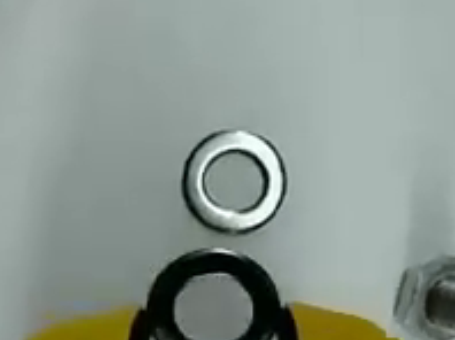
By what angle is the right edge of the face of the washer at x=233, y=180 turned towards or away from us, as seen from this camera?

away by 2°

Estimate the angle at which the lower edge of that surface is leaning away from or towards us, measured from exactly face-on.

towards by 6°

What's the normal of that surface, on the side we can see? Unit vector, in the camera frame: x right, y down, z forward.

x=0.02, y=-0.12, z=-0.99

